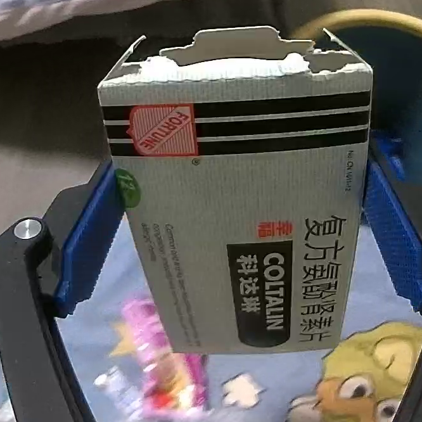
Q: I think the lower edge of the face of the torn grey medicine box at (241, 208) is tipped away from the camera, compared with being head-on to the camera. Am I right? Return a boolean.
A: True
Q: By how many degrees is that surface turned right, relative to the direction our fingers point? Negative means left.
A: 0
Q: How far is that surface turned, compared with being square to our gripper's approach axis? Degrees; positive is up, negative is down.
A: 5
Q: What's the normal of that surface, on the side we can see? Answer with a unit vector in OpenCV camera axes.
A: x=-0.07, y=0.56, z=-0.83
